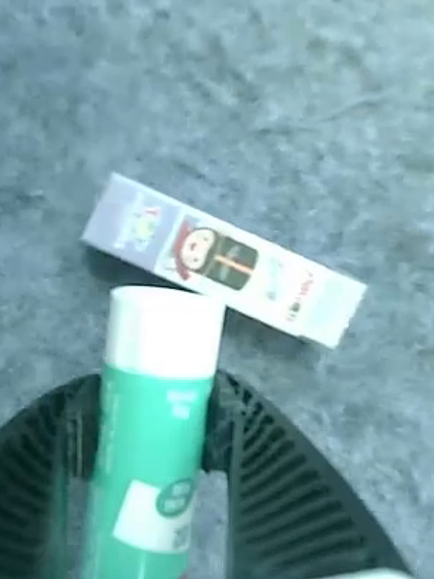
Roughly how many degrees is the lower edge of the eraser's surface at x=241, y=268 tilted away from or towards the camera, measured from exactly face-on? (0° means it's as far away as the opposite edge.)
5 degrees away

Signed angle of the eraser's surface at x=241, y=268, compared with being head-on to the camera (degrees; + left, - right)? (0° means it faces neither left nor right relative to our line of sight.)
-4

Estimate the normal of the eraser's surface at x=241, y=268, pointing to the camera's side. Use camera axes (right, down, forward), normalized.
(0.03, 0.12, -0.99)

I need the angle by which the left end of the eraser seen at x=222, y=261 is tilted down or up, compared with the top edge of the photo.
27 degrees up

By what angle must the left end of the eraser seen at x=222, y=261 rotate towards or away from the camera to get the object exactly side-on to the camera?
turn it 4 degrees away from the camera

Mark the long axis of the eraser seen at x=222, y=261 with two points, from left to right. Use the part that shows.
x=98, y=199 and x=349, y=325

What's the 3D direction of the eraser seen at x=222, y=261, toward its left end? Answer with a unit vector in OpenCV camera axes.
(-0.89, -0.45, -0.08)

